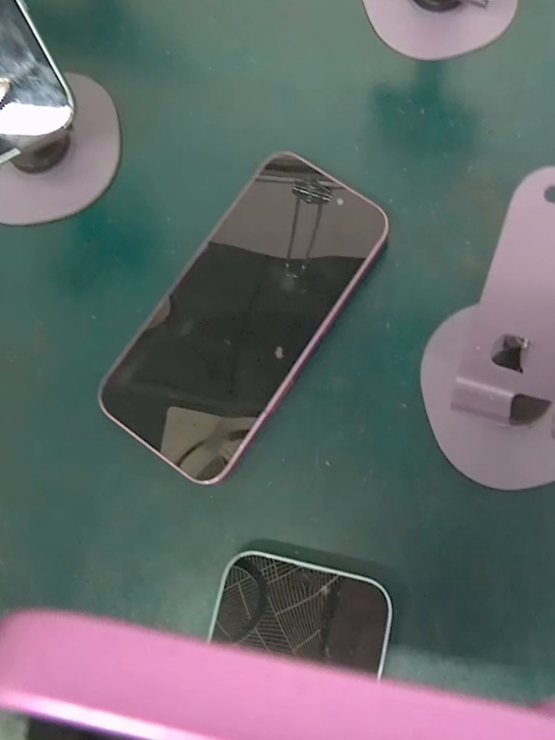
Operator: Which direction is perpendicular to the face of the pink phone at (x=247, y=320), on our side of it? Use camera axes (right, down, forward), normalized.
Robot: [-0.18, -0.28, -0.94]
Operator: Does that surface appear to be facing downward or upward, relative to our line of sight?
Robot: upward
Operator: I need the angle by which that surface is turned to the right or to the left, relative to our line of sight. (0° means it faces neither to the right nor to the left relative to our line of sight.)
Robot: 13 degrees to the left
